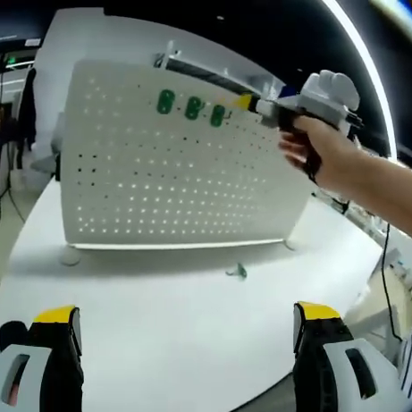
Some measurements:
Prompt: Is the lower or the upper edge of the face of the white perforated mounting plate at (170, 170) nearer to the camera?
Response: upper

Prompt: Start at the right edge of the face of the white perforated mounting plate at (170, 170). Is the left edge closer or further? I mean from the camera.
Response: closer

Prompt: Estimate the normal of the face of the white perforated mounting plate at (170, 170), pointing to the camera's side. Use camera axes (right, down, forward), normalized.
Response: [0.42, 0.49, -0.77]

